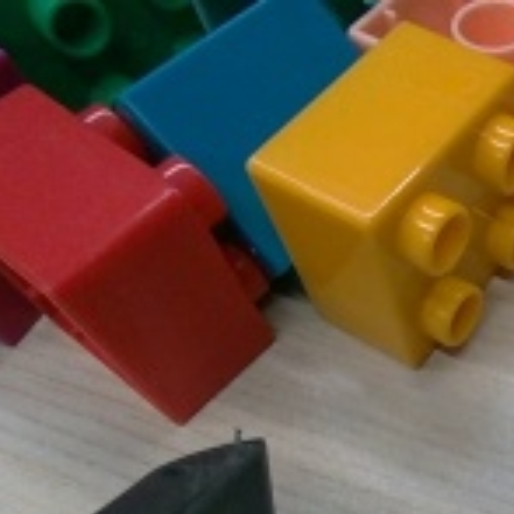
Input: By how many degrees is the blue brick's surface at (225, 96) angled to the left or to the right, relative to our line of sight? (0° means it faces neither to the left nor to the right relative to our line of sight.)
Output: right by 11°
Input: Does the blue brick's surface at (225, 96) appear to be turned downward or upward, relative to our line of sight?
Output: up
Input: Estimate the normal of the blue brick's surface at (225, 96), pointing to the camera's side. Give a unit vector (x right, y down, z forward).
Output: [0.20, -0.21, -0.96]
